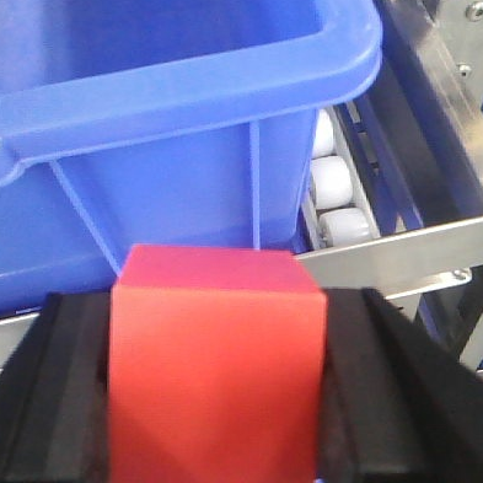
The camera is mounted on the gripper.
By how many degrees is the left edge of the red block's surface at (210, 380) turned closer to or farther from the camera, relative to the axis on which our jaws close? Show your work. Normal (right, down, forward): (0.14, 0.25, -0.96)
Line between the fingertips: (1.00, 0.02, 0.07)
Result: closer to the camera by 5°
